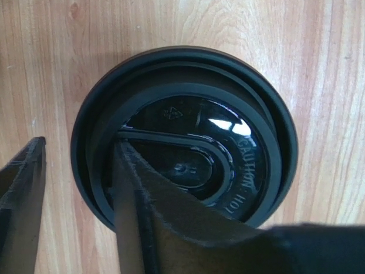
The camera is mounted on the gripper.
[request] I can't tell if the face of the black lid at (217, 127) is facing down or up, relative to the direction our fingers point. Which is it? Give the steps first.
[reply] Normal (right, down, forward): (0.05, 0.34, -0.94)
Fingers: (-0.15, -0.82, 0.55)
Result: up
